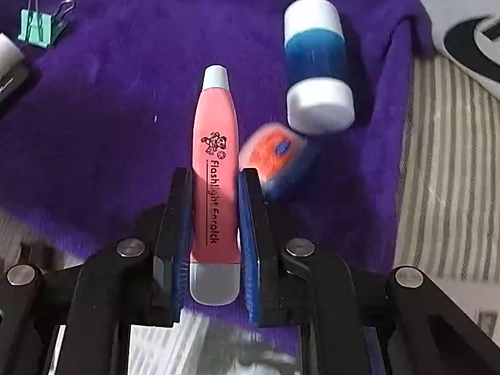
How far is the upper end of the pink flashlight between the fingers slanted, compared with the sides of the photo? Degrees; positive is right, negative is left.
-1
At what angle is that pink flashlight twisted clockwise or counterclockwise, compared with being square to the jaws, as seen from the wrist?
Counterclockwise by 1°.
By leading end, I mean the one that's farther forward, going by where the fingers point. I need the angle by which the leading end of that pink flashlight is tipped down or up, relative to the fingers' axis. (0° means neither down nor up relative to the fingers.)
Up by 47°.
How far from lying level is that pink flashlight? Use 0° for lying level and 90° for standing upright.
6°.
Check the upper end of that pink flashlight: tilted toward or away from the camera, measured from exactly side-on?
Away.
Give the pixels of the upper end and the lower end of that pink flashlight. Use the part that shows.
[214, 65] and [217, 305]
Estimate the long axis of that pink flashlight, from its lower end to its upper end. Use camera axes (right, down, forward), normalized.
[-0.04, -0.98, 0.20]
